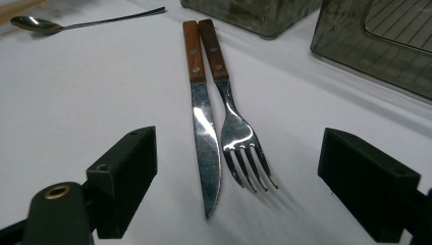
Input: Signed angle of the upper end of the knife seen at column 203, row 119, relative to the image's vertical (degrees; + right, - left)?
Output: -8
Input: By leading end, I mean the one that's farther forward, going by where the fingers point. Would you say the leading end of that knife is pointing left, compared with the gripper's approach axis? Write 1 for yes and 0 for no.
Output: 1
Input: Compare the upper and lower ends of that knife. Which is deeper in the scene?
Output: Upper
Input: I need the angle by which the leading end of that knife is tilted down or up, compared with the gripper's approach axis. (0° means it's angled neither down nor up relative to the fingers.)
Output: 35 deg up
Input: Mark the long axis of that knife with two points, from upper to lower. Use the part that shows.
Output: column 189, row 20 and column 216, row 216
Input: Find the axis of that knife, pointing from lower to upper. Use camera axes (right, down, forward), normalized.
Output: [-0.14, -0.79, 0.60]
